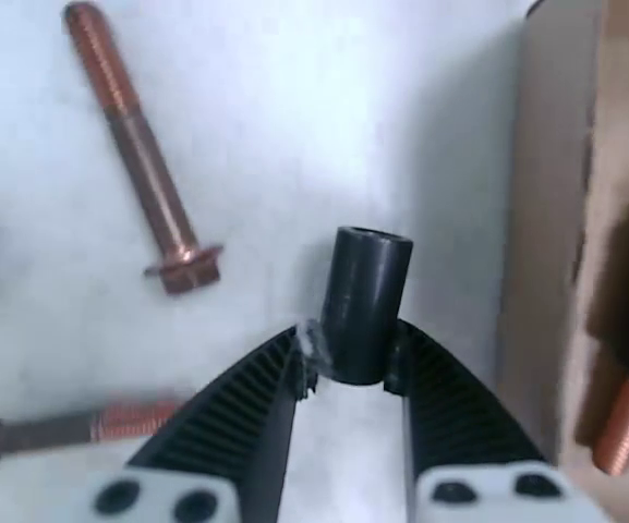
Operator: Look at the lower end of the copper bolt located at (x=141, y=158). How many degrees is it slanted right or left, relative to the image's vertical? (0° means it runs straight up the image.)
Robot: Right by 23°.
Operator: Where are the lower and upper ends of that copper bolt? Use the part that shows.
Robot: (x=197, y=289) and (x=77, y=2)
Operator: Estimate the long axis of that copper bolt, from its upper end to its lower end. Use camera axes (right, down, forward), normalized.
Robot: (0.37, 0.93, 0.05)
